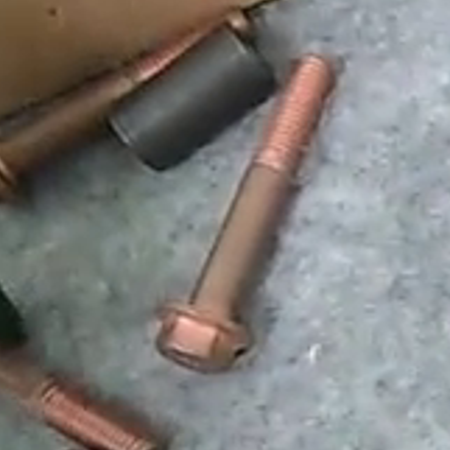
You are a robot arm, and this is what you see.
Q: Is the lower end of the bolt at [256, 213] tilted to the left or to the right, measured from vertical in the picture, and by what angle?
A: left by 23 degrees
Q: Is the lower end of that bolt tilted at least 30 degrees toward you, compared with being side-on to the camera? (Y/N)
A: N
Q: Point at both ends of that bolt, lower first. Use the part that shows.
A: [191, 368] and [321, 57]
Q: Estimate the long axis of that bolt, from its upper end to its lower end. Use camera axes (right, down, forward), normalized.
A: [-0.36, 0.86, -0.35]
